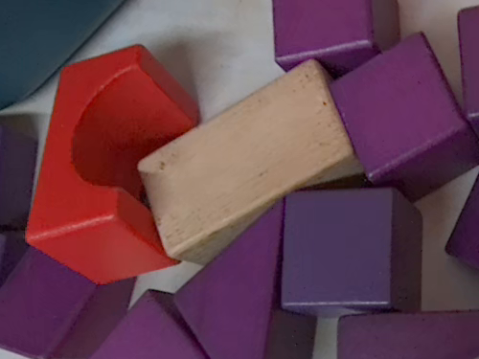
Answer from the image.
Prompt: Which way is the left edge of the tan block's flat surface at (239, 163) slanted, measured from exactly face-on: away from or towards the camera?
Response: Away.

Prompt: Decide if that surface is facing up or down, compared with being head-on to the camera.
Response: Up.

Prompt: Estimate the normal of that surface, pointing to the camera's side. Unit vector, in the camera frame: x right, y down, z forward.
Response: (-0.50, -0.27, -0.82)

